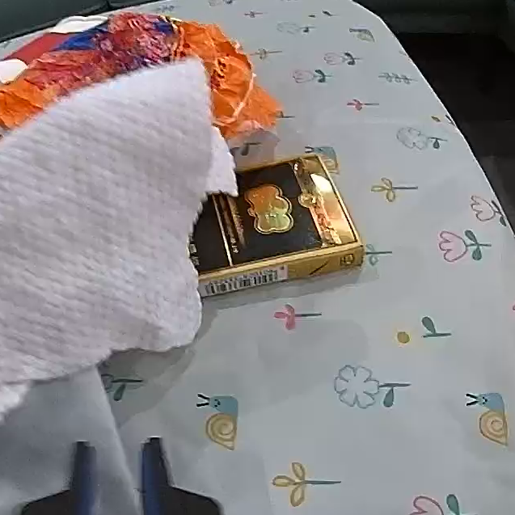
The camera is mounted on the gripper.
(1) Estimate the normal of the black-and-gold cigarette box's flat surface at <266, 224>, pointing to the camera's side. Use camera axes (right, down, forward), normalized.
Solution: x=-0.07, y=-0.57, z=-0.82
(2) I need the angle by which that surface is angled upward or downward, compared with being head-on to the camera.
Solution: up by 39°
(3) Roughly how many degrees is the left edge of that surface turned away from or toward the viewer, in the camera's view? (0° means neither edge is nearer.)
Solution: away by 4°
